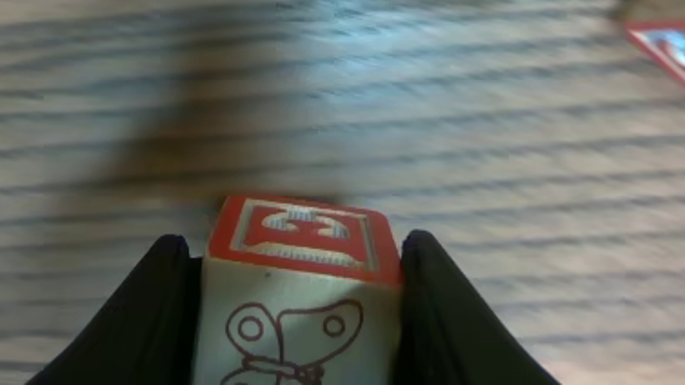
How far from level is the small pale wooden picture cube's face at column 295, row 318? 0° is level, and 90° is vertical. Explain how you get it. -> Normal (right, down, forward): (0.10, 0.20, -0.97)
Up: (0.15, 0.23, -0.96)
Result: 4 deg
